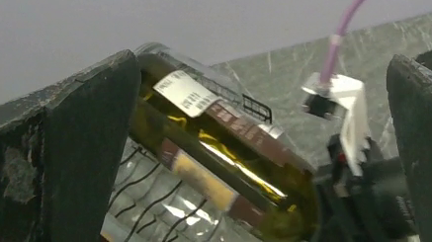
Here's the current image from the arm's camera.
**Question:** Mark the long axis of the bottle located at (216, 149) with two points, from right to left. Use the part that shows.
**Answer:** (314, 230) and (123, 71)

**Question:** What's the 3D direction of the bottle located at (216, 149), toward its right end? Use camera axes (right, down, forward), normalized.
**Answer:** (0.76, 0.61, -0.21)

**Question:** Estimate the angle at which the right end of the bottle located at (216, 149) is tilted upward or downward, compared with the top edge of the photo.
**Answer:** Down by 40°

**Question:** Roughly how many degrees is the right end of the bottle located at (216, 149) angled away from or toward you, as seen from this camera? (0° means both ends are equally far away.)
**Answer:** Toward by 11°

